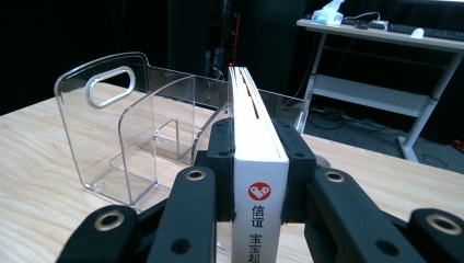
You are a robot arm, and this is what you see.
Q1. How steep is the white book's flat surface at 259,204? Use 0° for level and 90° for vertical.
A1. 82°.

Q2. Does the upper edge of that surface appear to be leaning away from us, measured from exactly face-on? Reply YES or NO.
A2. NO

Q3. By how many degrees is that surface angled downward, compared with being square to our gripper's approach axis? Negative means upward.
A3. 5

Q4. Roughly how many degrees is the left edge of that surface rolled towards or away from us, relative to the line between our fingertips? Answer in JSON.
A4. {"direction": "none", "degrees": 0}

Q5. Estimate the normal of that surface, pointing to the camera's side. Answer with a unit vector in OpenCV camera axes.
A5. x=0.00, y=0.39, z=-0.92

